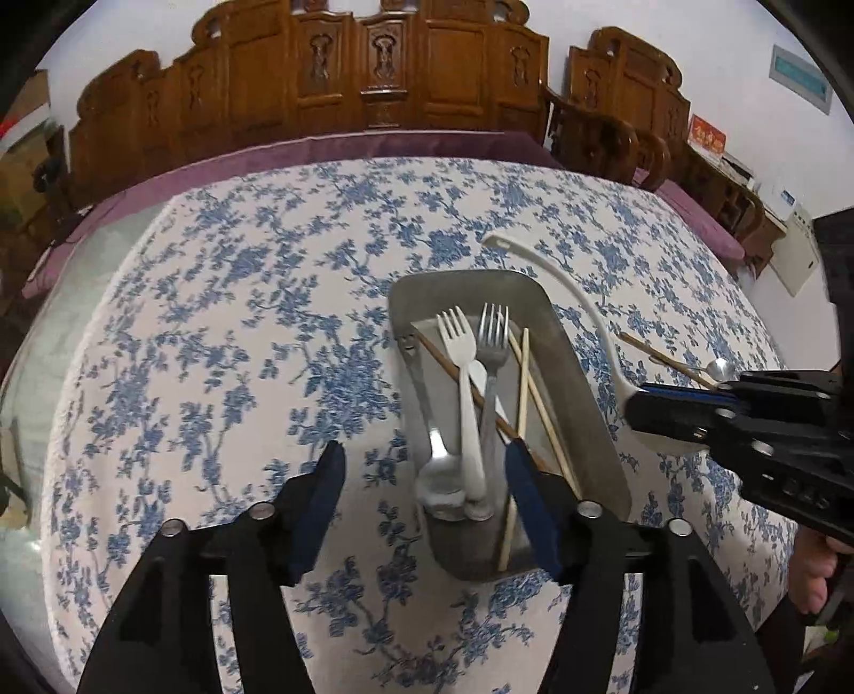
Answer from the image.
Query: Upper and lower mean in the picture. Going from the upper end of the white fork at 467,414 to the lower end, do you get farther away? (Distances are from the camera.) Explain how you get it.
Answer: Ends: lower 478,521; upper 454,306
Axis, upper to lower (right, down, forward): (0.04, 0.77, -0.64)
Result: no
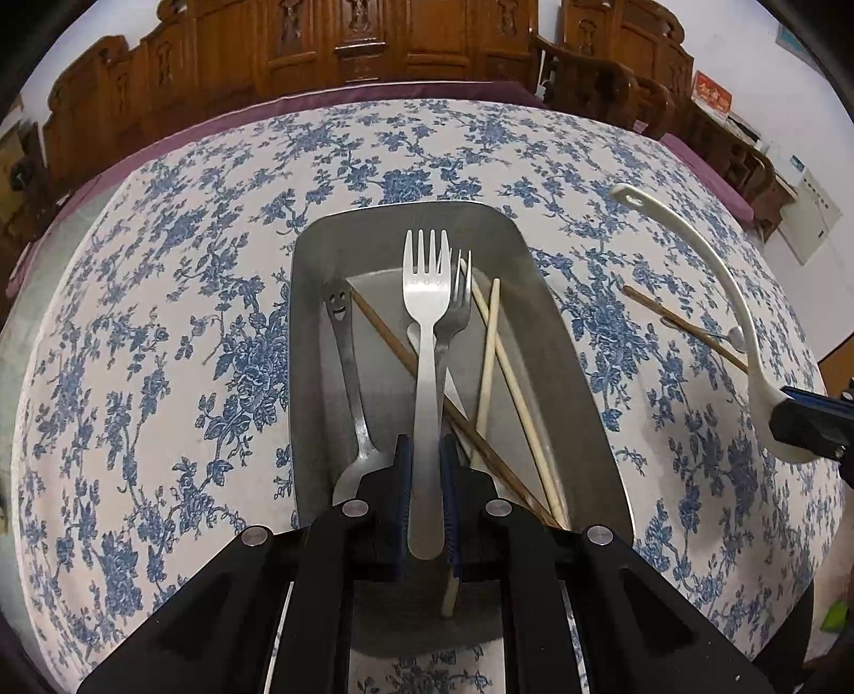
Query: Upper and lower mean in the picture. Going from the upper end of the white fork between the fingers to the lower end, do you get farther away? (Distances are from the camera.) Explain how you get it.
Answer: Ends: lower 425,559; upper 427,229
Axis, upper to lower (right, down, forward): (0.00, 0.90, -0.44)
Result: no
